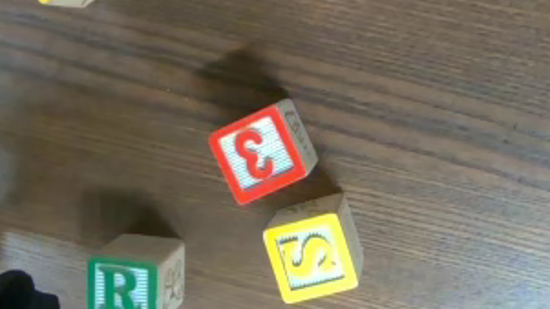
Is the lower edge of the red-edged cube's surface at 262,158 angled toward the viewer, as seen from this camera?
No
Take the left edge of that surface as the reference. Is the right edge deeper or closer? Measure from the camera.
Closer
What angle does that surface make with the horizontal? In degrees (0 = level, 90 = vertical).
0°
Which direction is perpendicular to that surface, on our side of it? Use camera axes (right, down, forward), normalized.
(-0.21, 0.19, -0.96)
